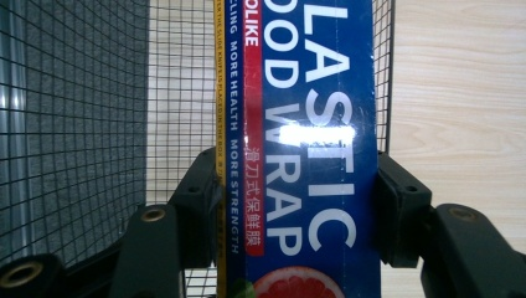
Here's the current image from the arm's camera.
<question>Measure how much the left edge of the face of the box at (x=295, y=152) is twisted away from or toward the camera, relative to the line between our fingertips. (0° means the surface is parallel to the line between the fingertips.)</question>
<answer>Toward by 9 deg</answer>
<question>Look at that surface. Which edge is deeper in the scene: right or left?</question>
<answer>Right</answer>
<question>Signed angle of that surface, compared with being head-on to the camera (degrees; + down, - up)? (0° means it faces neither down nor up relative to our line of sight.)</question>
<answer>-3</answer>
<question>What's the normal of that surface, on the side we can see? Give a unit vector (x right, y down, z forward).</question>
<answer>[0.15, -0.06, -0.99]</answer>
